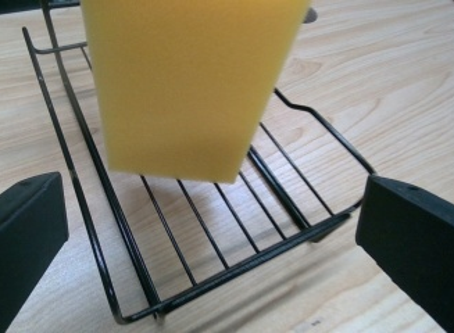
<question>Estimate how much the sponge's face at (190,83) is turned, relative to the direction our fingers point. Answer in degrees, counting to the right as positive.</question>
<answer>-1</answer>
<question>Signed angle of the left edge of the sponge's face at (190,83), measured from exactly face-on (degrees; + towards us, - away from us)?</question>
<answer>0</answer>
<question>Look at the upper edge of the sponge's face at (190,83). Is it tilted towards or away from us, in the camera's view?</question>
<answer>towards</answer>
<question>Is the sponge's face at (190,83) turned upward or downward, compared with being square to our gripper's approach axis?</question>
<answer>down</answer>
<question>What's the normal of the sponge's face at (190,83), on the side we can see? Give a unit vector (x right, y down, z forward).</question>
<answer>[0.07, 0.79, -0.61]</answer>
